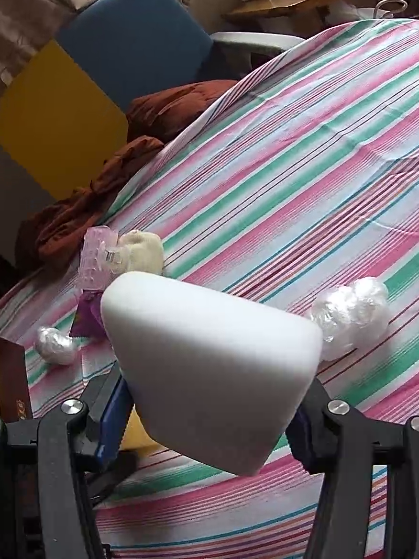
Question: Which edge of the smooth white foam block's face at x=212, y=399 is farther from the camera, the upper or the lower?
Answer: The lower edge.

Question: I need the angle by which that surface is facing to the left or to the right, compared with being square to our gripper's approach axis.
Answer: To the left by 23 degrees.

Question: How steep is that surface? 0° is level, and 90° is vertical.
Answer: 62 degrees.

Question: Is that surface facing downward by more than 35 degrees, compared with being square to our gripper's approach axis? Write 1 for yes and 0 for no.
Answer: 0

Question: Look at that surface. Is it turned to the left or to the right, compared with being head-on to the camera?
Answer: To the left.

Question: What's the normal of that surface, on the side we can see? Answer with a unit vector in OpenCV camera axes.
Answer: (-0.35, 0.56, -0.75)

